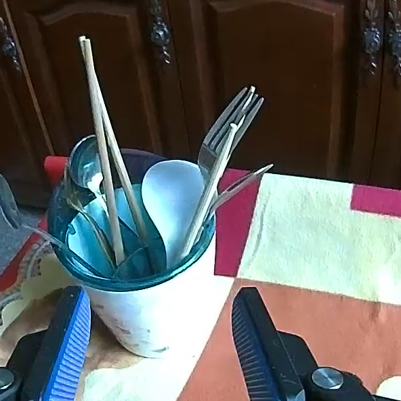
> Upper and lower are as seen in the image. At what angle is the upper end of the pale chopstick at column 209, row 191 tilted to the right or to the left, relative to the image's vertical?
To the right by 22°
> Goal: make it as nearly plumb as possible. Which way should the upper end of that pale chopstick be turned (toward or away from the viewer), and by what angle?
Turn it toward the viewer by 2°
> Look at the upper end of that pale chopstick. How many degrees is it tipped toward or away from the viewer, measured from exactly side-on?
Toward the viewer by 34°
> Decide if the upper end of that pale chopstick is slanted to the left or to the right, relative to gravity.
To the right
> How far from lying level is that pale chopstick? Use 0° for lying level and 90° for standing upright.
66°
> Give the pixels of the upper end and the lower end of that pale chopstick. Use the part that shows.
column 236, row 123 and column 181, row 260
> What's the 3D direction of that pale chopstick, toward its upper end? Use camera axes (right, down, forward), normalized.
[0.30, -0.77, -0.56]
